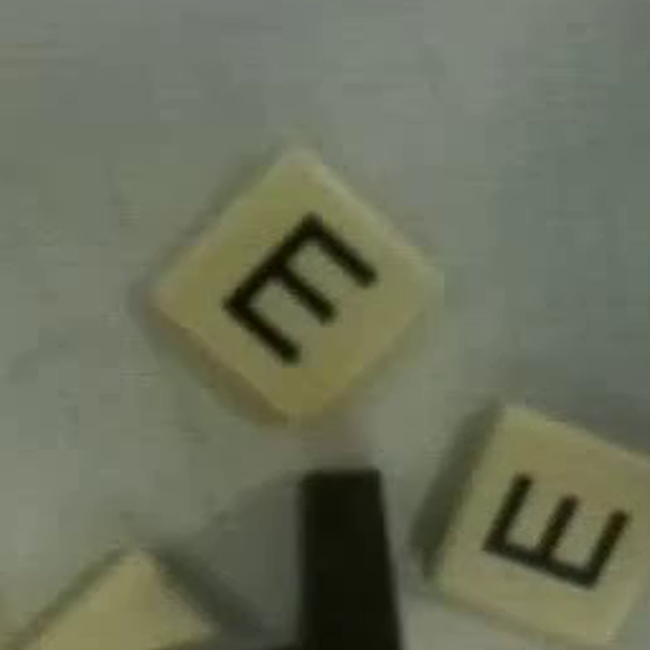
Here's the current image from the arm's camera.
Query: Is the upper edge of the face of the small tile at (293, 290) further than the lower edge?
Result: No.
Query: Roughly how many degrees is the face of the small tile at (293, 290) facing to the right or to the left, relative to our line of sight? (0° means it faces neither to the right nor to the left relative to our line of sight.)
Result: 0 deg.
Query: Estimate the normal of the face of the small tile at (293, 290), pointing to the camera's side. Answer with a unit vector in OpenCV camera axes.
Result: [0.01, 0.28, -0.96]
